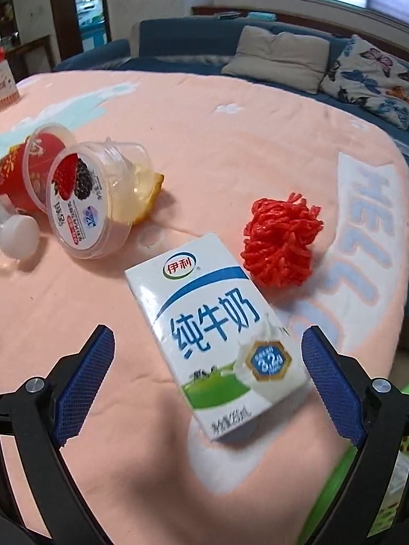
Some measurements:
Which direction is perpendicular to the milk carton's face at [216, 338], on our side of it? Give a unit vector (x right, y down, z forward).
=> [0.00, -0.53, -0.85]
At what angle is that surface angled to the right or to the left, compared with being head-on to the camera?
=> 2 degrees right
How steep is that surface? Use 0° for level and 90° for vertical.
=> 1 degree
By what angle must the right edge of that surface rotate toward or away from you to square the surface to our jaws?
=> 0 degrees
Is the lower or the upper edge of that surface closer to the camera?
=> lower
